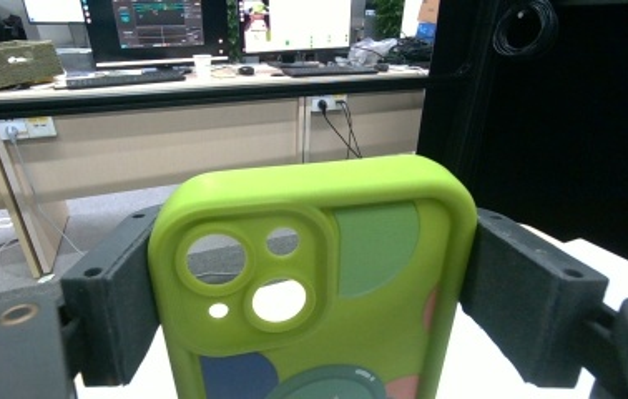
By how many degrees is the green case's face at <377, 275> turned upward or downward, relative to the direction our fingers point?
2 degrees downward.
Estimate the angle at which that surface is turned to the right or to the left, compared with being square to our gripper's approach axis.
6 degrees to the right.
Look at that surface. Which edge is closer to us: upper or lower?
The upper edge.
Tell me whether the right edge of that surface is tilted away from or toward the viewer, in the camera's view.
Away from the viewer.
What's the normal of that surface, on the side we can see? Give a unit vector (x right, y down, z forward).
x=0.19, y=0.32, z=-0.93
